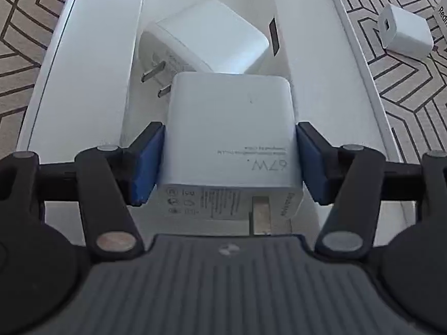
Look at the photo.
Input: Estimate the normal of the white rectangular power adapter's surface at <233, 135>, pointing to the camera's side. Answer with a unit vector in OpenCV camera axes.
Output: (0.02, -0.48, -0.88)
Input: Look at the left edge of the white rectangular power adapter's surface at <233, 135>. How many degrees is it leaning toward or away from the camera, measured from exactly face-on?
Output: Toward by 3°
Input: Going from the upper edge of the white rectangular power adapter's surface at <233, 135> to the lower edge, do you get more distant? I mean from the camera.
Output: No
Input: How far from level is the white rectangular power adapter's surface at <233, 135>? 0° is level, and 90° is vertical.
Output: 14°
